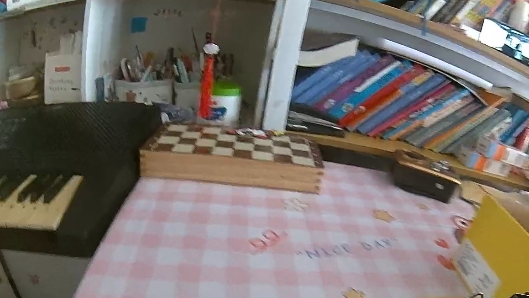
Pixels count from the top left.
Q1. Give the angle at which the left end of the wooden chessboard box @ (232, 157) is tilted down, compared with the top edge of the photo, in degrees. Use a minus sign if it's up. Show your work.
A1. Ends: left (141, 147); right (323, 171)
Result: -7

